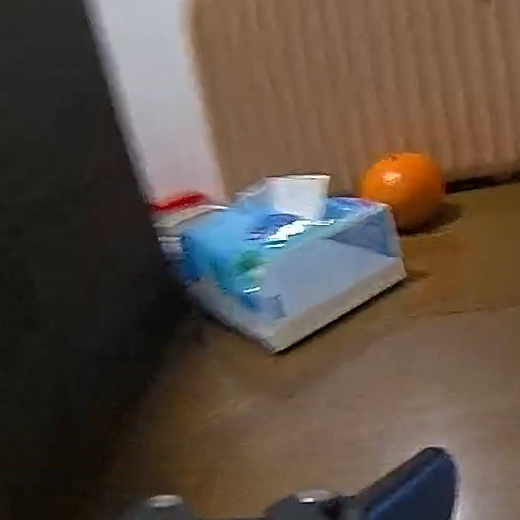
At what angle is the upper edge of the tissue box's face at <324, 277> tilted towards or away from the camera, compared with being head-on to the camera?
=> 7 degrees towards
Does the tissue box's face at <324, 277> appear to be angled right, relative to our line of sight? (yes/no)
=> Yes
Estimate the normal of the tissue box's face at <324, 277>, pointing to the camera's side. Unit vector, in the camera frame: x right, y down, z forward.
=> [0.44, 0.09, -0.89]
